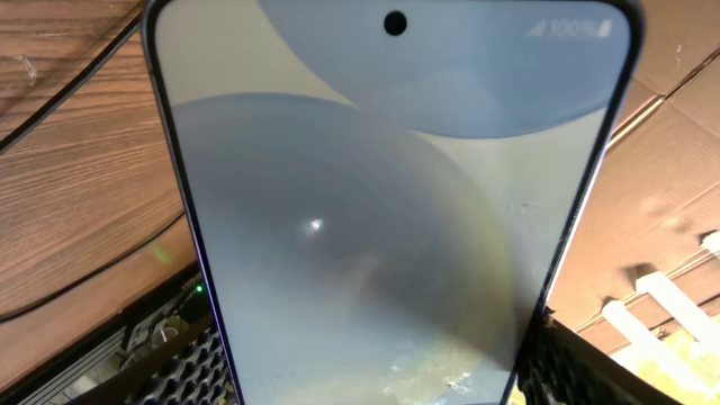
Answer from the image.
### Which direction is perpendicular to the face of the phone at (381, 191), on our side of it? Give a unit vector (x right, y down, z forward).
(-0.03, 0.47, -0.88)

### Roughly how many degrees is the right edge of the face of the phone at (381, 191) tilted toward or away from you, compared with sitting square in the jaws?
1° toward me.

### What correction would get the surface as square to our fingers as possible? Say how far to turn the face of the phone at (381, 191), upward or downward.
Turn it 2° upward.

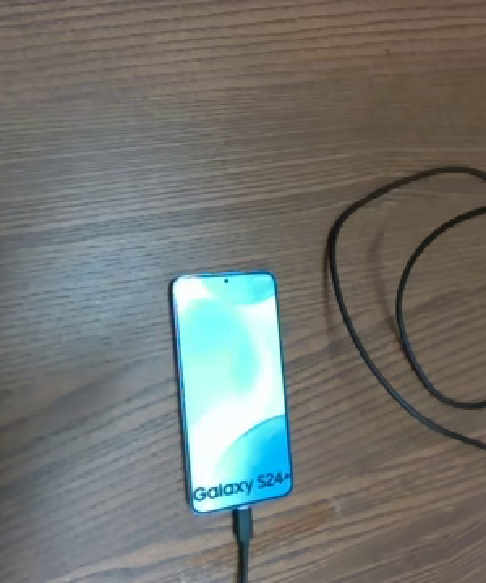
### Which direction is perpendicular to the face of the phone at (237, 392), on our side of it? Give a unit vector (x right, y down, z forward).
(0.36, -0.05, -0.93)

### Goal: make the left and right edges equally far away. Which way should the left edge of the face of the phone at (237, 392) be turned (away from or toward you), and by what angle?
Turn it 21° away from me.

